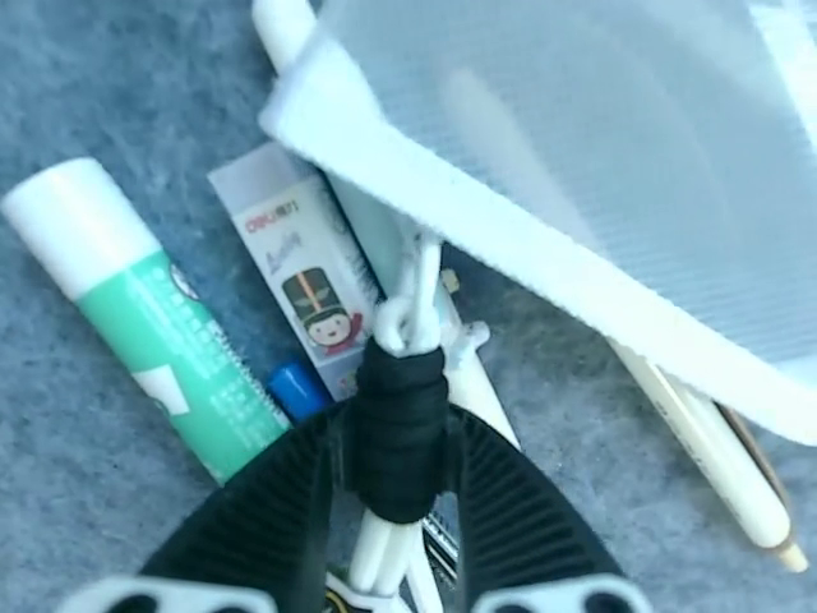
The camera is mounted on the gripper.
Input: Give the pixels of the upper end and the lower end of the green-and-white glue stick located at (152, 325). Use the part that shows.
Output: (36, 174) and (255, 457)
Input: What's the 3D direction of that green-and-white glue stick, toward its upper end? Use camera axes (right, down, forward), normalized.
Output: [-0.53, -0.82, -0.22]
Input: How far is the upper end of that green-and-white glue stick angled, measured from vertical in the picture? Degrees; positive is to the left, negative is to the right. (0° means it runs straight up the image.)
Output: 38
